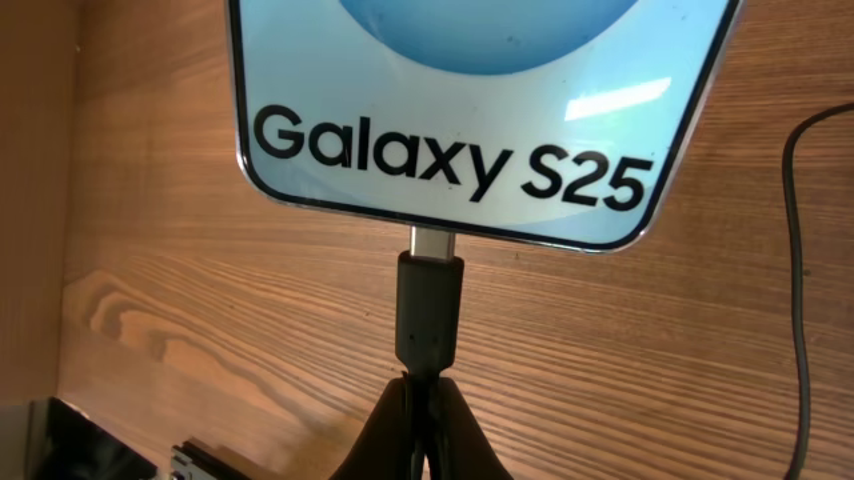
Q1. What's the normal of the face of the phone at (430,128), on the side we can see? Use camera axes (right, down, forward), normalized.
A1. (-0.12, 0.43, -0.90)

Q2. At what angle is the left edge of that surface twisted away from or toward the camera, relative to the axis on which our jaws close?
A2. Away by 7°

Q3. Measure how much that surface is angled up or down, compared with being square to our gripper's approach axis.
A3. Down by 1°

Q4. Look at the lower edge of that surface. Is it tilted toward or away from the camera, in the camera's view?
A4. Away

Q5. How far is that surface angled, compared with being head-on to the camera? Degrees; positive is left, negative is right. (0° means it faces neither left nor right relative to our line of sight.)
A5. 7

